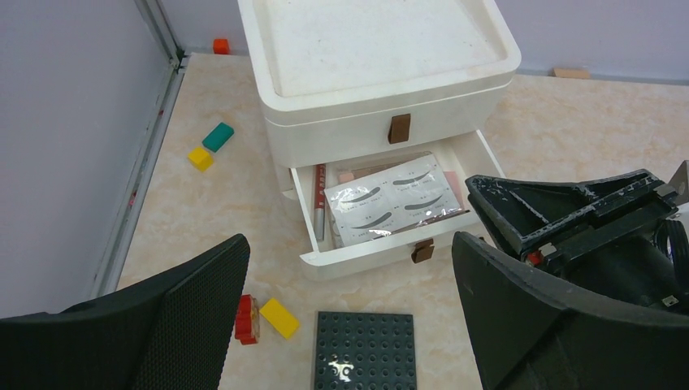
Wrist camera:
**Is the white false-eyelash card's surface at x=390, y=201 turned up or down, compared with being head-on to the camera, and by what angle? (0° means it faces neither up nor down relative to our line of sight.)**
22 deg up

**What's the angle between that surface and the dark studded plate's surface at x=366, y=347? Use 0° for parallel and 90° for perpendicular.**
6 deg

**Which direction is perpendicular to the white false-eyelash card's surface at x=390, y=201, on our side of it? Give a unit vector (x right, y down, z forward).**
(-0.02, -0.39, -0.92)

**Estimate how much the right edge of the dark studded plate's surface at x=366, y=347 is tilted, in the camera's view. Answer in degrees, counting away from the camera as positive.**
6

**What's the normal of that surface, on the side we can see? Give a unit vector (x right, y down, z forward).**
(0.06, -0.46, -0.88)

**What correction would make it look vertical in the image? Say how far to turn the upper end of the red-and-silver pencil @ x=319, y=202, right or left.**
turn it 1 deg left

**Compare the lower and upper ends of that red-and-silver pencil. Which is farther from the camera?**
upper

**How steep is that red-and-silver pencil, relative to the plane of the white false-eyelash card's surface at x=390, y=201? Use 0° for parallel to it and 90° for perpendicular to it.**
2 deg

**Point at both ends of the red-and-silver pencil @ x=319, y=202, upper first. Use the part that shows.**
x=320, y=164 and x=319, y=240

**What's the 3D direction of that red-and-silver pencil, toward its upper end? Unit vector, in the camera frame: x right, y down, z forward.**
(-0.01, -0.91, 0.42)

